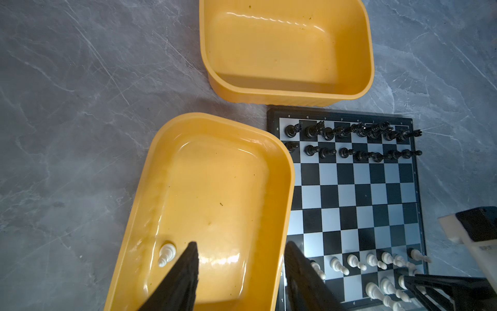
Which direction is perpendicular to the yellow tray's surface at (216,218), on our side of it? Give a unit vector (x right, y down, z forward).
[0.24, -0.08, -0.97]
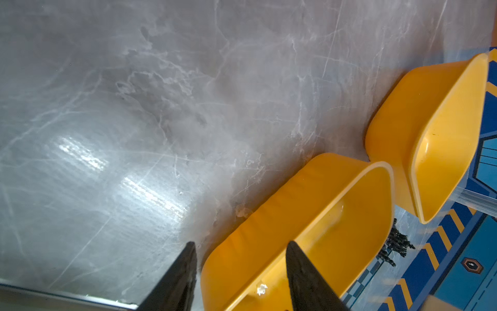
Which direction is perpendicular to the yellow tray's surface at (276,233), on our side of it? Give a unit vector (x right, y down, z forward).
[-0.52, -0.77, -0.38]
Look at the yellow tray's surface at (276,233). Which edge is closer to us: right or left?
Right
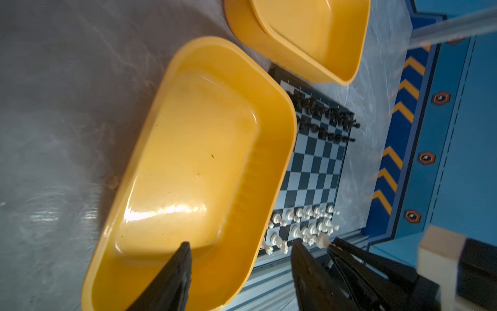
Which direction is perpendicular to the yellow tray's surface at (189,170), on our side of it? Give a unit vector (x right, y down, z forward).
[0.61, 0.19, -0.77]
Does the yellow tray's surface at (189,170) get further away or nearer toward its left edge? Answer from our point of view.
Nearer
